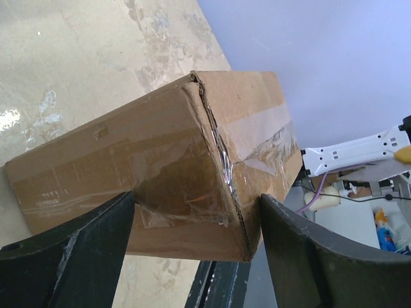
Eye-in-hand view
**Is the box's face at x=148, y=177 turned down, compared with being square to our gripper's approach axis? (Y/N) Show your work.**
Normal (right, down, forward): x=-0.50, y=0.26, z=-0.82
Fingers: x=0.00, y=-0.74, z=0.67
Result: N

